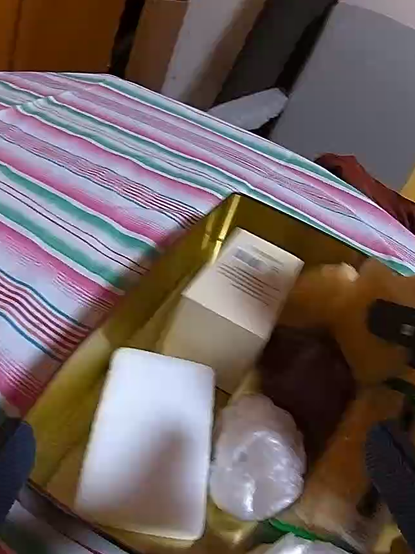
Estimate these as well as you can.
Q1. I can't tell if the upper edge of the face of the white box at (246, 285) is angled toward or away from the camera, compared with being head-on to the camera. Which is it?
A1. away

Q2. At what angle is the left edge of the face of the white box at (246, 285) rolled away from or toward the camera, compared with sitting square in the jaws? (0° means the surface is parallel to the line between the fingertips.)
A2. 16 deg toward

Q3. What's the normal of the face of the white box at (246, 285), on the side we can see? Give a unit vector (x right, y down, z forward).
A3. x=0.31, y=-0.74, z=-0.60

